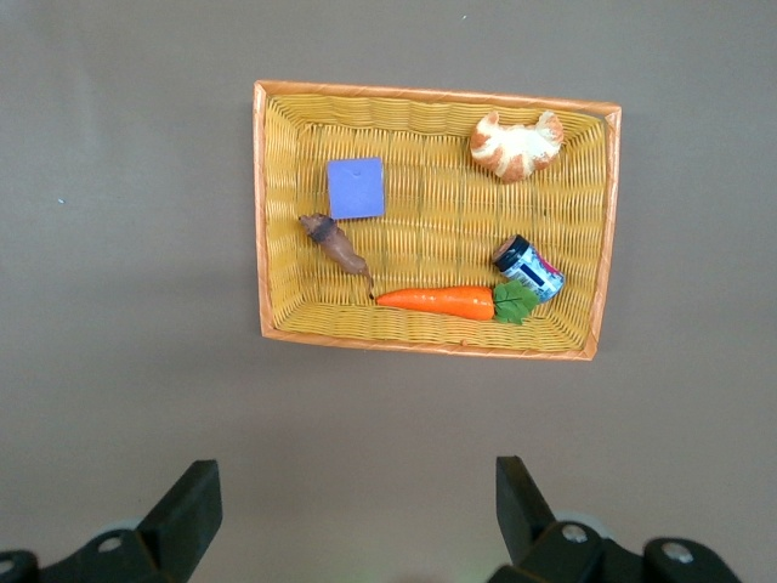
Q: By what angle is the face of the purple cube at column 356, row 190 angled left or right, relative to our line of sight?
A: 3 degrees right
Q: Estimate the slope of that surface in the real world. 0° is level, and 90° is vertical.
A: 10 degrees
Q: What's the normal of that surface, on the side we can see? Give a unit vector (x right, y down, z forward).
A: x=0.12, y=0.26, z=-0.96
